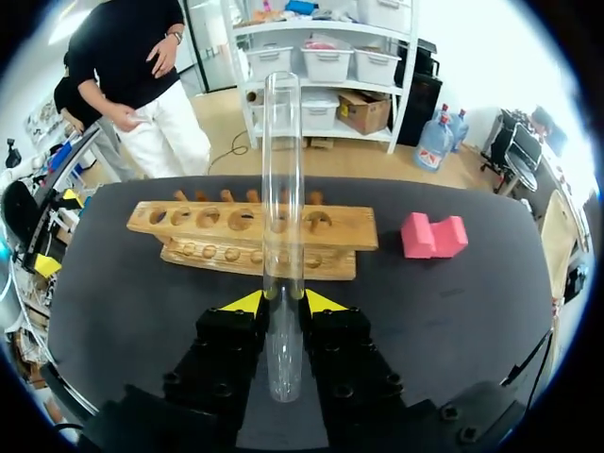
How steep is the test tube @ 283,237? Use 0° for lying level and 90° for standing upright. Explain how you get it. Ends: upper 282,72; lower 287,401
Axis, lower to upper (right, down, forward): x=-0.02, y=-1.00, z=0.02
Up: x=-0.01, y=-0.52, z=-0.85
Result: 30°.
